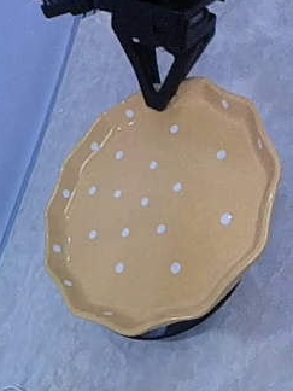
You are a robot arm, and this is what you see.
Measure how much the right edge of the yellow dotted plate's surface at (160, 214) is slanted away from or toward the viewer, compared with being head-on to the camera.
31° toward the viewer
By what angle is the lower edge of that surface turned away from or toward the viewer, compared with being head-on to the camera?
27° toward the viewer
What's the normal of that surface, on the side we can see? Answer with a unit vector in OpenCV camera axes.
x=-0.50, y=-0.43, z=-0.75
